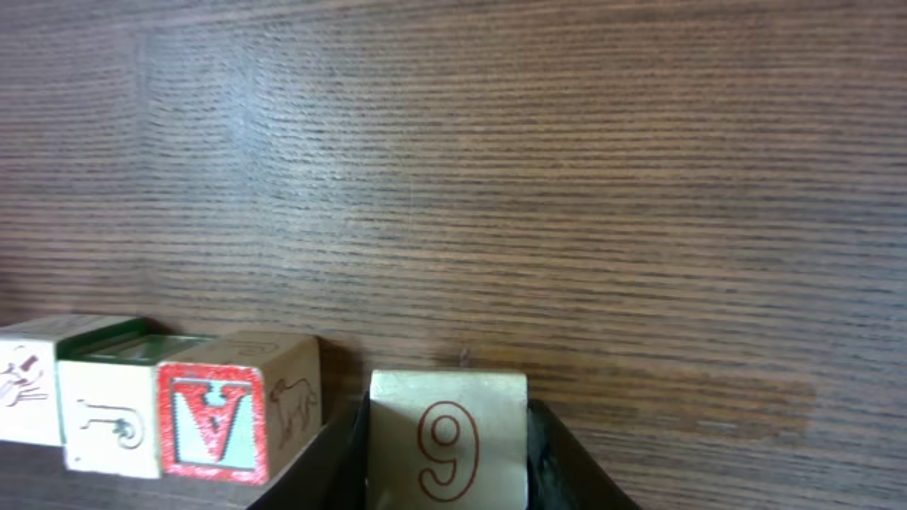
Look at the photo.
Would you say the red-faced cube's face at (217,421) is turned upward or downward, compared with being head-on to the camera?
downward
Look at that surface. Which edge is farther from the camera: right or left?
the left edge
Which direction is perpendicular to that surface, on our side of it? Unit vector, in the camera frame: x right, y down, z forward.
[-0.17, 0.09, -0.98]
